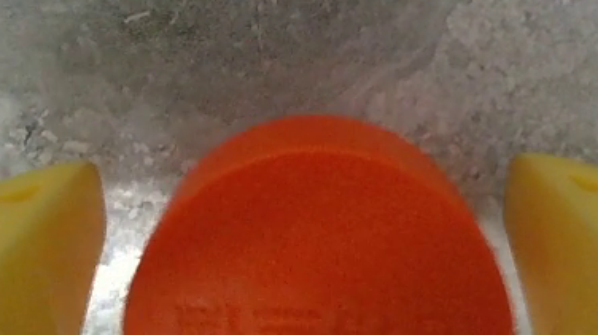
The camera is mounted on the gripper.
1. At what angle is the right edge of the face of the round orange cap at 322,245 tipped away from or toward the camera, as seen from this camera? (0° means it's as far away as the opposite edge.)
0 deg
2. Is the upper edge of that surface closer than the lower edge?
yes
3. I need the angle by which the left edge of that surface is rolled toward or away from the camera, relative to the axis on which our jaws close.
away by 1 deg
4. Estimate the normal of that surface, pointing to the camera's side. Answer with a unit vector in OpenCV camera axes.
x=-0.03, y=0.35, z=-0.94
